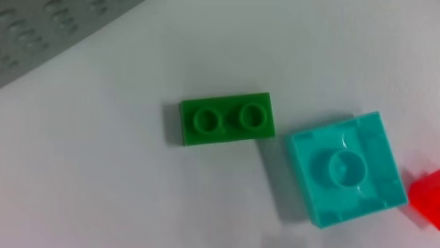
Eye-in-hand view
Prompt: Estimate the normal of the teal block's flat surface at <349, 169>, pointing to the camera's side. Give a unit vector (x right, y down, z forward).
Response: [0.07, -0.03, -1.00]

